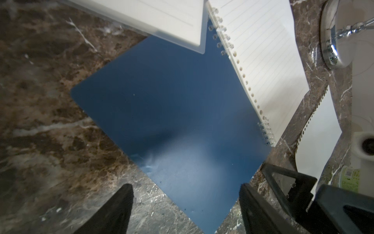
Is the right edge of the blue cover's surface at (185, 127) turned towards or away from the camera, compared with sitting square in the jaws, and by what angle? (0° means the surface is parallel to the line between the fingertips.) 26° away
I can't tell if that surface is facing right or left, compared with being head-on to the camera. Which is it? right
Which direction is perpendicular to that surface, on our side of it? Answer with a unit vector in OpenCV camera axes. x=0.45, y=0.06, z=-0.89
